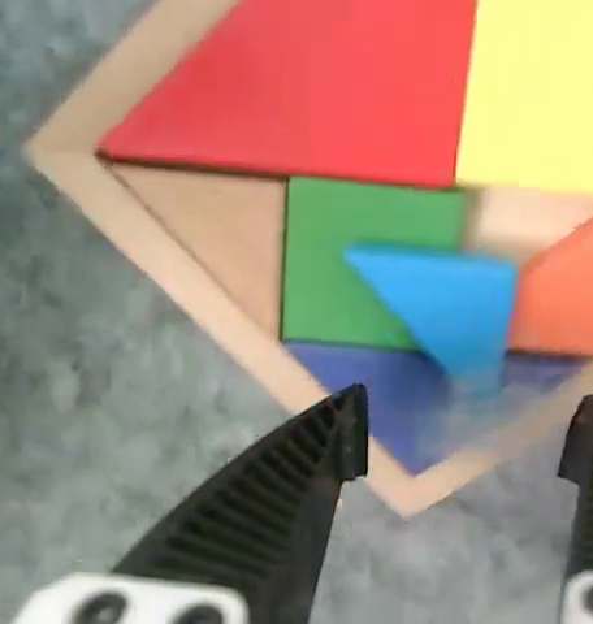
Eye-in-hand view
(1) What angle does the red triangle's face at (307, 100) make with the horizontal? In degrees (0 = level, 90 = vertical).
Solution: 1°
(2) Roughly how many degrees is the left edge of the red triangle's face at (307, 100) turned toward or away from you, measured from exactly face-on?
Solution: away by 8°
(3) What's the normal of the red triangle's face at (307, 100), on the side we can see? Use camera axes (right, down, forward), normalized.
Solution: (-0.16, 0.41, -0.90)
